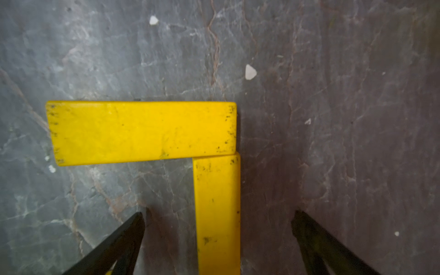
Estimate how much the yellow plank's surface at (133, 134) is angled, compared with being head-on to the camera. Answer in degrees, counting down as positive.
11
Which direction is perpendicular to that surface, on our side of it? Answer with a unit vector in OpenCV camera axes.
[0.27, 0.21, -0.94]
